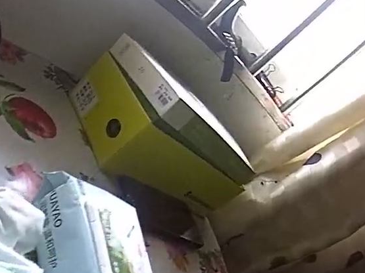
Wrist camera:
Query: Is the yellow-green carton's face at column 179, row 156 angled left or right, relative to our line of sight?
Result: right
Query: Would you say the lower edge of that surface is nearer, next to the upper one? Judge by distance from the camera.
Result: nope
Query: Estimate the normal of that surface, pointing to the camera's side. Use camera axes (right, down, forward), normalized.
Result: (0.38, 0.72, -0.58)
